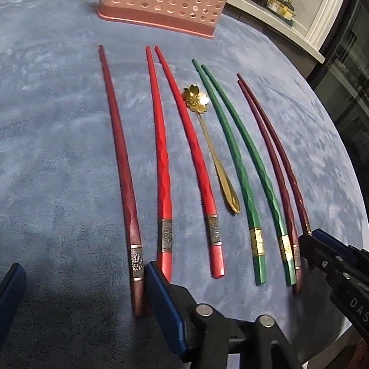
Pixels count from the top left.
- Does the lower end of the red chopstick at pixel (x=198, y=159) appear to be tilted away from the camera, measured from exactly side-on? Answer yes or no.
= No
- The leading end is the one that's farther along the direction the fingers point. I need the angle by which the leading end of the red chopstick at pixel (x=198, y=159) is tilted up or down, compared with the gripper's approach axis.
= Up by 53°
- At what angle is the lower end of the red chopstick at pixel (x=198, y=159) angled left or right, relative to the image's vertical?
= Right by 15°
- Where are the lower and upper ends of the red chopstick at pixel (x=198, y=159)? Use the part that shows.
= (x=218, y=277) and (x=155, y=46)
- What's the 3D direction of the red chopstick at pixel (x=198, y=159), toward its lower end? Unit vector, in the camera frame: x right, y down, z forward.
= [0.18, 0.89, -0.42]
